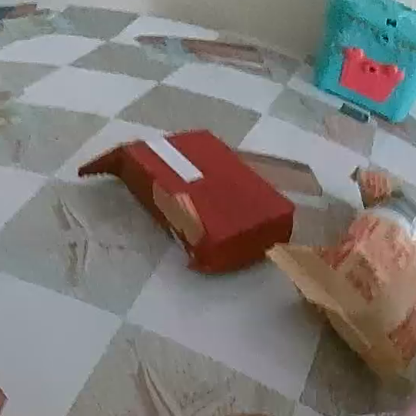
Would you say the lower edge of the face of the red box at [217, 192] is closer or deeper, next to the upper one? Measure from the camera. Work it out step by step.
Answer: Normal (right, down, forward): [0.16, -0.70, -0.70]
Result: closer
